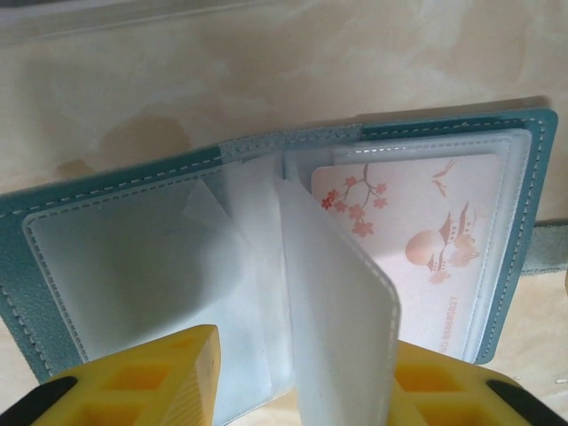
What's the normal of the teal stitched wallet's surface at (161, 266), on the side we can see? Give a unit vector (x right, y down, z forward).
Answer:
(0.29, 0.34, -0.89)
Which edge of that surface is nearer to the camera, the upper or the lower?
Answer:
Upper.
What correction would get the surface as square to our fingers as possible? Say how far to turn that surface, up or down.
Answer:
Turn it down by 5 degrees.
